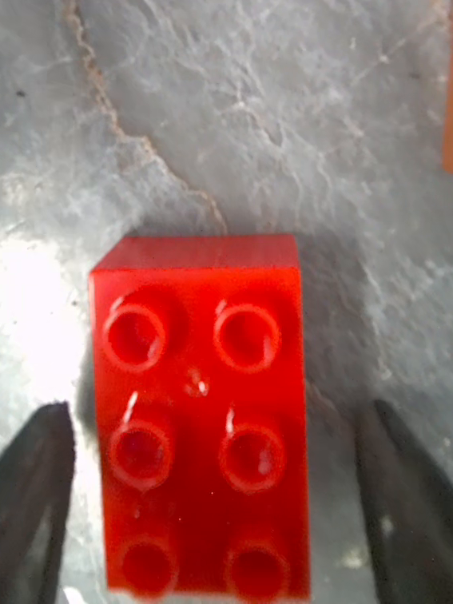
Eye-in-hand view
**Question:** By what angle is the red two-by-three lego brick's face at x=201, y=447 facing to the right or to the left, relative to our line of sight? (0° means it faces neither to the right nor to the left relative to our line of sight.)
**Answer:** to the left by 8 degrees

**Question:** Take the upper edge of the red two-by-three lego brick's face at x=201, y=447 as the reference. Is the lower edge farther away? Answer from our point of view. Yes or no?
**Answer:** yes

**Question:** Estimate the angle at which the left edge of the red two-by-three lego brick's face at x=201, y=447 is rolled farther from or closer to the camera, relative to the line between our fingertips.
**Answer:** farther from the camera by 5 degrees

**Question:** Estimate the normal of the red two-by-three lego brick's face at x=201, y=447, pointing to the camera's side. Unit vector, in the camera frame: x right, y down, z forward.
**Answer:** x=-0.07, y=0.34, z=-0.94

